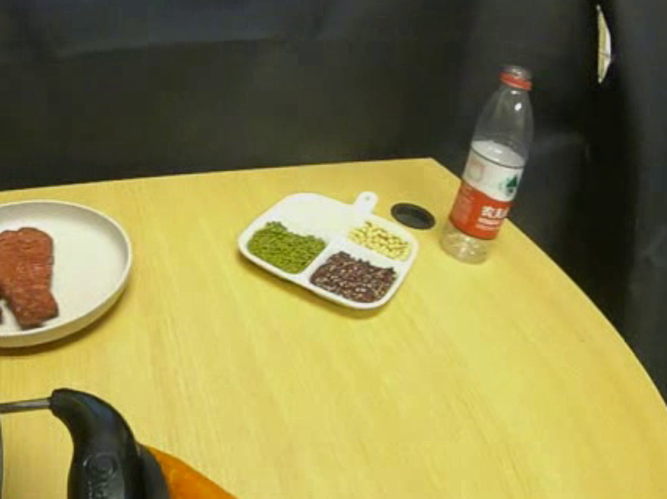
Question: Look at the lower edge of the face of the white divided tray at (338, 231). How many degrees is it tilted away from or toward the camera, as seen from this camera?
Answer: 55 deg toward the camera

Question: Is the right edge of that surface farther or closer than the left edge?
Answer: Farther

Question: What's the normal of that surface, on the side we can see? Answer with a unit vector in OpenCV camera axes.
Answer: x=0.20, y=-0.78, z=-0.60

